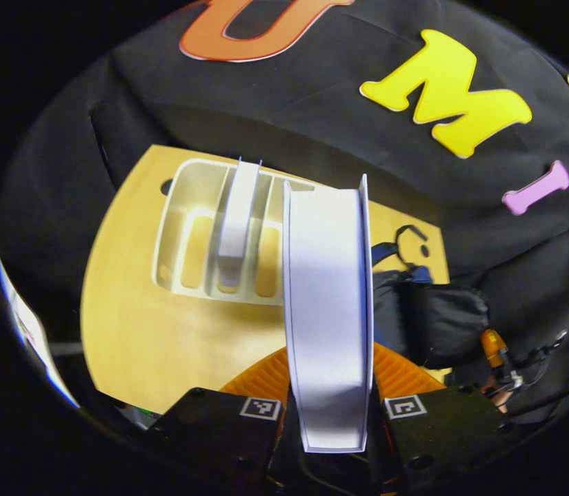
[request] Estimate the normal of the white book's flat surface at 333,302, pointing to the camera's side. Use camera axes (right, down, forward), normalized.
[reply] (-0.19, -0.18, -0.97)
